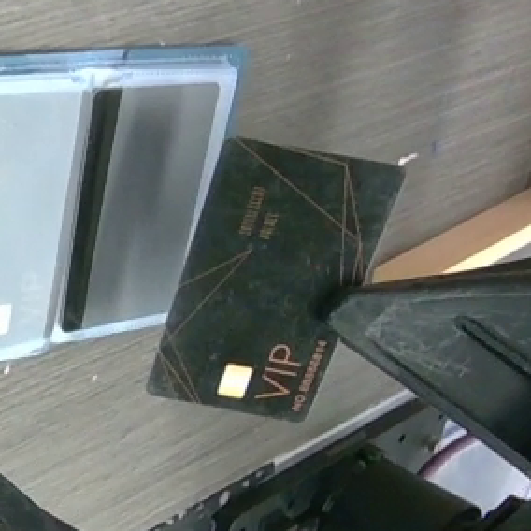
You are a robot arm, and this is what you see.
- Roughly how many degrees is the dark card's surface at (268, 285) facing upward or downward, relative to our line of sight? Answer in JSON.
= {"direction": "down", "degrees": 17}
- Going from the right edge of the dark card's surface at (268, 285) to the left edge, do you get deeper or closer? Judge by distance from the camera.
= closer
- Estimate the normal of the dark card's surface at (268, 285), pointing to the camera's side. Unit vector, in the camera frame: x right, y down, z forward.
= [0.30, 0.26, -0.92]
